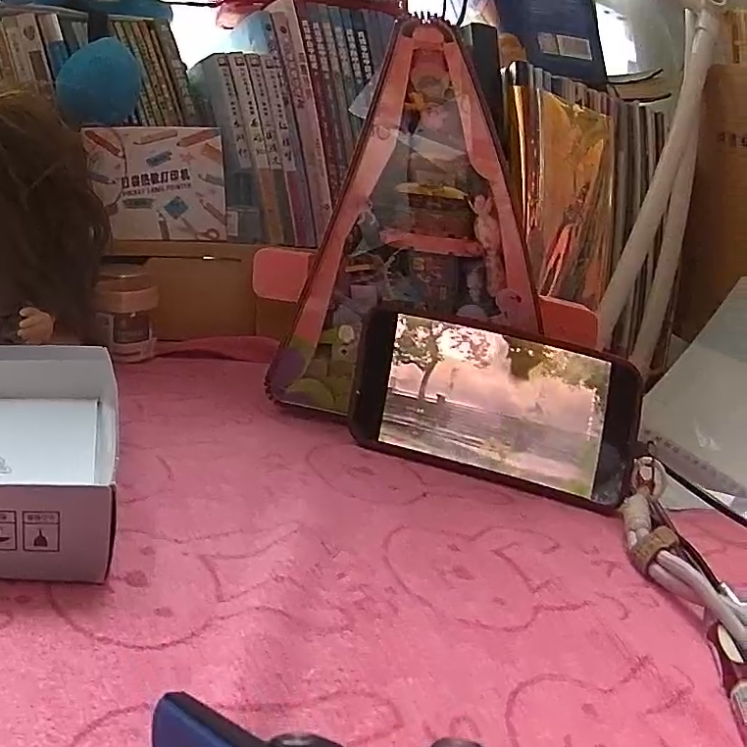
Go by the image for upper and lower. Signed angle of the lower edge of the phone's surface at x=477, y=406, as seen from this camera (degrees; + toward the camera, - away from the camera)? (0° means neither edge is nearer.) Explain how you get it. Normal (right, down, forward): x=-0.16, y=-0.18, z=-0.97
Result: 8
